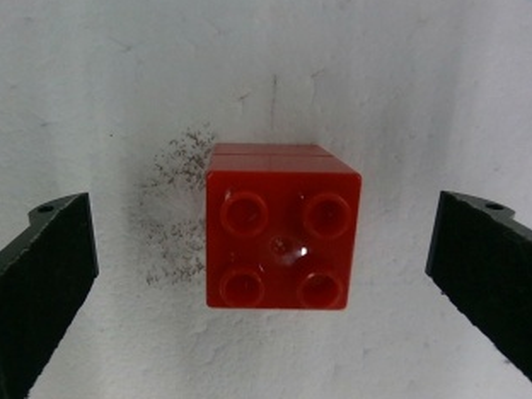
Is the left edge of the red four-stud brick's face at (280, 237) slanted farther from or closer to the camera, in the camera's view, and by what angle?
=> 7 degrees closer to the camera
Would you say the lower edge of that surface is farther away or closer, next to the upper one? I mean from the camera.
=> farther away
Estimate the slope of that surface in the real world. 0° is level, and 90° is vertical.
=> 2 degrees
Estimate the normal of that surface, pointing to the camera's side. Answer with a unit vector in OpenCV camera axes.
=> [0.08, 0.25, -0.96]
